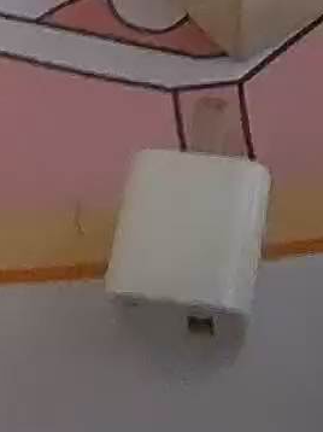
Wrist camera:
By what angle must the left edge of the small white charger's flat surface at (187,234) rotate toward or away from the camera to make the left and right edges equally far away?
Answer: 0°.
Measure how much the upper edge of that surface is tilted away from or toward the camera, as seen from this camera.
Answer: Away by 18°.
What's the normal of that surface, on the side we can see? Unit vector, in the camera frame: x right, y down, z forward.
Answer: [-0.03, -0.33, -0.94]
